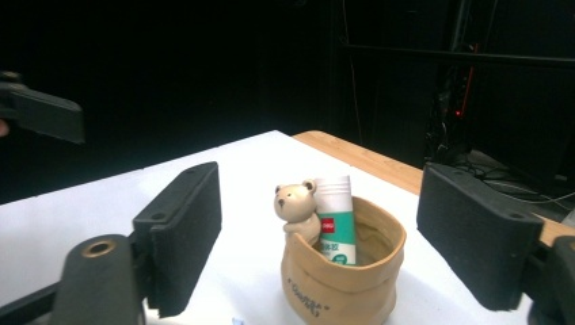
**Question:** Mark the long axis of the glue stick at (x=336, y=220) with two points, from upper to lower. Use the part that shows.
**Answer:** (x=333, y=177) and (x=339, y=265)

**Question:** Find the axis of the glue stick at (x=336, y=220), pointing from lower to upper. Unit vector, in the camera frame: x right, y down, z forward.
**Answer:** [-0.06, -0.99, 0.09]

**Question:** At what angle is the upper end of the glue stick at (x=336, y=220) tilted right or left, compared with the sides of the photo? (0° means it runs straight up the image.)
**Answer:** 4 degrees left

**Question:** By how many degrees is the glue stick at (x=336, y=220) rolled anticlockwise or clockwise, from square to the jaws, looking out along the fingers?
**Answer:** 4 degrees anticlockwise

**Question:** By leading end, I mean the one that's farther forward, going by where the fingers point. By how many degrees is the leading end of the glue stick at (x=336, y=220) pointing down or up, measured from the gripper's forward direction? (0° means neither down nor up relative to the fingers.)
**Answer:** 67 degrees up

